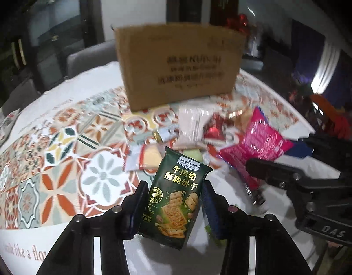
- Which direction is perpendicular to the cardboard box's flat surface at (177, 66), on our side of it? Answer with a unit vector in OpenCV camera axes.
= (0.39, 0.72, -0.57)
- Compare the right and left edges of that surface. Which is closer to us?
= The left edge
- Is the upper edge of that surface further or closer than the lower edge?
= Closer
